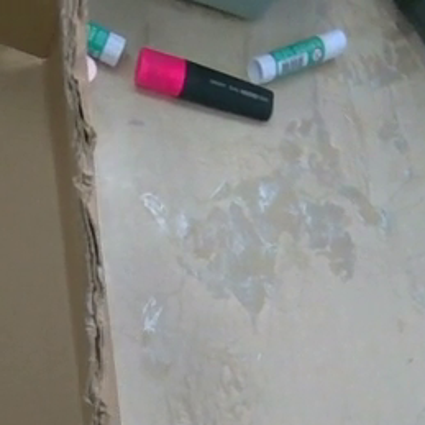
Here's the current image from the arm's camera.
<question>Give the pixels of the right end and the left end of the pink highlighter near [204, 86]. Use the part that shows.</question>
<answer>[274, 108] and [135, 64]</answer>
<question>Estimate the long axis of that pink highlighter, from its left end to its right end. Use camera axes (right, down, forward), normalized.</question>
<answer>[0.90, 0.24, 0.37]</answer>
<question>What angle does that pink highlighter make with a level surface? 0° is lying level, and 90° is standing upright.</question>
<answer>1 degree</answer>
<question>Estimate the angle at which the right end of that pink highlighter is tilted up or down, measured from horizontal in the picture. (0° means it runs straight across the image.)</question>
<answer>17 degrees down</answer>
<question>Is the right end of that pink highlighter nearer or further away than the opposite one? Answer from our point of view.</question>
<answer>further away</answer>
